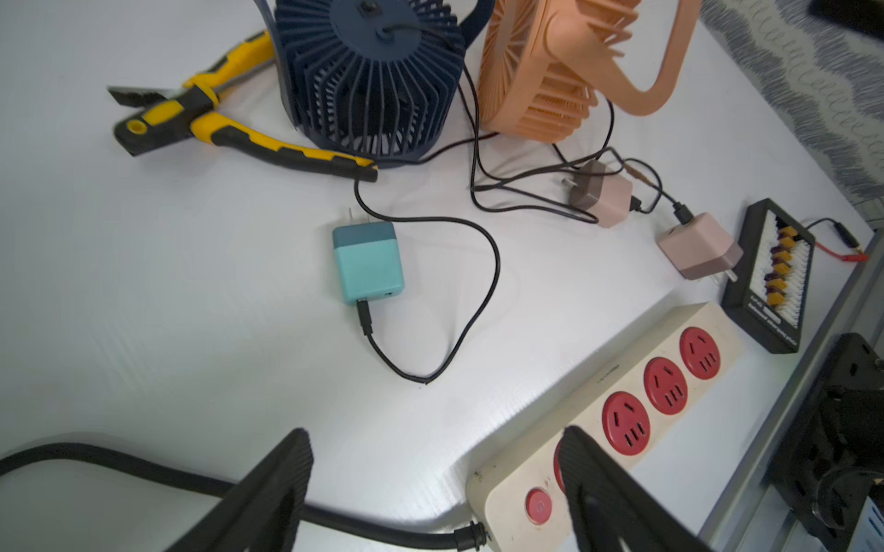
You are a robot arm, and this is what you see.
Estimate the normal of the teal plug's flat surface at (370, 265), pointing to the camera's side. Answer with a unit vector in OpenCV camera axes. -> [0.25, -0.26, -0.93]
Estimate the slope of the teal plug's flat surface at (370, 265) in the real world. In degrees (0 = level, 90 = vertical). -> 1°
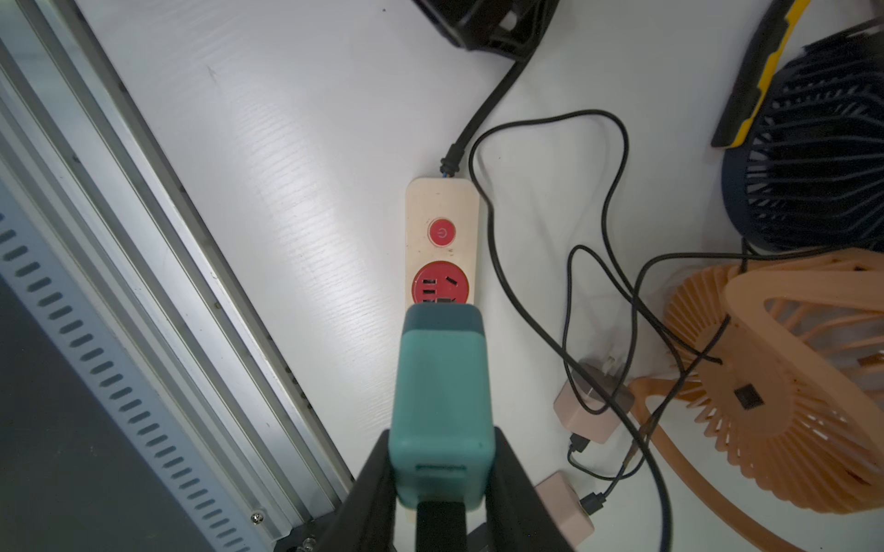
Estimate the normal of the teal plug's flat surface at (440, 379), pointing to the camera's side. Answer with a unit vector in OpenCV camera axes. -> [0.03, -0.73, -0.68]
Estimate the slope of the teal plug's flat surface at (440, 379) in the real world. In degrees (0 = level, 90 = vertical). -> 63°
